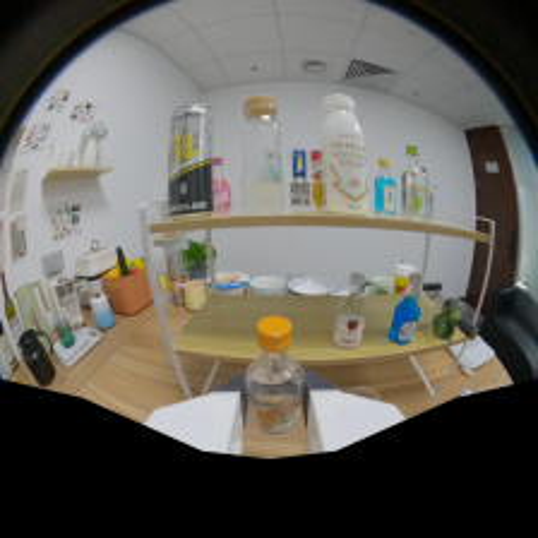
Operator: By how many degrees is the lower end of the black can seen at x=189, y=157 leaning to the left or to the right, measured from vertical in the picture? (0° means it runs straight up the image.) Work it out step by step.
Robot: Ends: lower x=191, y=212; upper x=192, y=105
Result: 1° to the left
